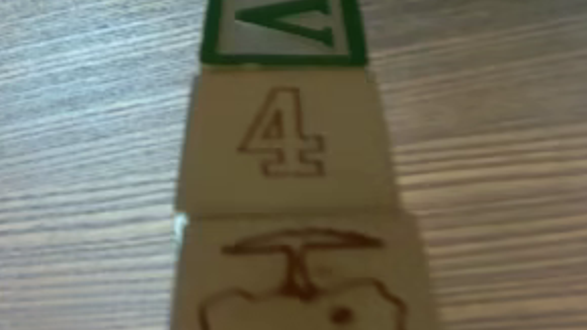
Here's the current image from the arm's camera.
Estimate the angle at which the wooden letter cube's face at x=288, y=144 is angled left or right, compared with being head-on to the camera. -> right by 1°
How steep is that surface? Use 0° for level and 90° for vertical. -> 89°
